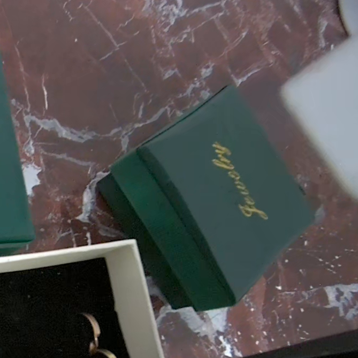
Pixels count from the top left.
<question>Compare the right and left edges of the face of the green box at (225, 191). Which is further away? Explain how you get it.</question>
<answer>Normal (right, down, forward): x=0.74, y=-0.38, z=-0.55
Result: Right</answer>
